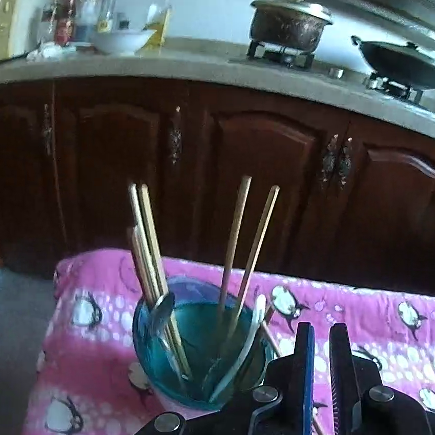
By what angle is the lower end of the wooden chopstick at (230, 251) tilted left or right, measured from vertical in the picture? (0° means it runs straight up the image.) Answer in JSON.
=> {"direction": "left", "degrees": 11}
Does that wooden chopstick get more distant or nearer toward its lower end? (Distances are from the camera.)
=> More distant
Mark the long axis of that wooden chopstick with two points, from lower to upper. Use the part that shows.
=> (218, 327) and (247, 175)
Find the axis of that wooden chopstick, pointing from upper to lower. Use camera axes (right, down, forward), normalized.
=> [-0.19, 0.97, 0.14]
